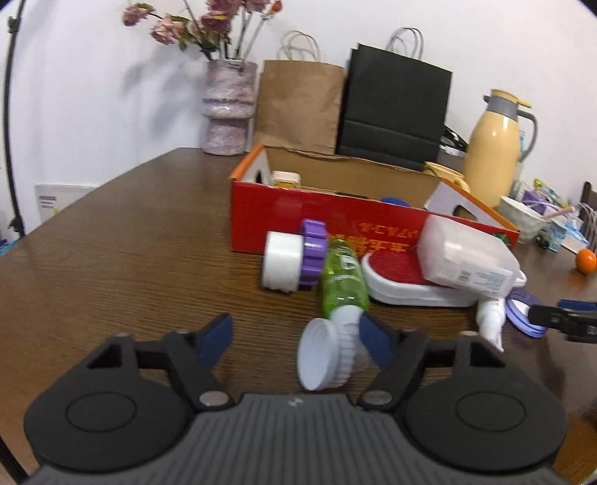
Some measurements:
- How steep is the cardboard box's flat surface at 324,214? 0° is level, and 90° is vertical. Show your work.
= Normal (right, down, forward): [-0.01, 0.52, -0.85]
Up: [0.14, -0.87, -0.47]
Result: 87 degrees
